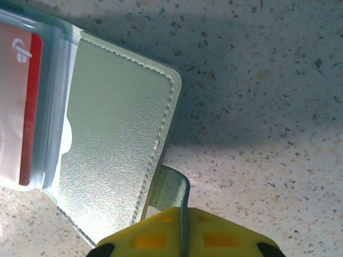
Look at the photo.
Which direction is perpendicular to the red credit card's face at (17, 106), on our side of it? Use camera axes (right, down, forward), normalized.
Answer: (-0.10, 0.27, -0.96)
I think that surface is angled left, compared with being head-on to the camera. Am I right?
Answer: yes
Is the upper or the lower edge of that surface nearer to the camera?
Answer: the upper edge
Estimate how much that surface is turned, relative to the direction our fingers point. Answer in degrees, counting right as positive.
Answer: -3
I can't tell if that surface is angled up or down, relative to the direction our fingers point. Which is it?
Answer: up
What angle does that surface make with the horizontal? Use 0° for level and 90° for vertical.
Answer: 2 degrees
